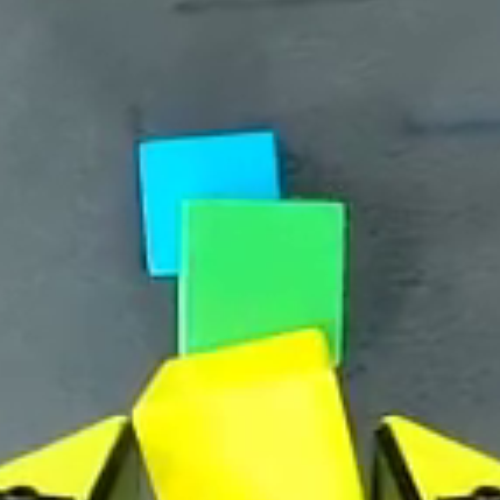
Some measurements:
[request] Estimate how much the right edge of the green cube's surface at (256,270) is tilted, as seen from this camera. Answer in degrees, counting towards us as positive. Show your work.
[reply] Normal (right, down, forward): x=-0.04, y=0.10, z=-0.99
Result: 2
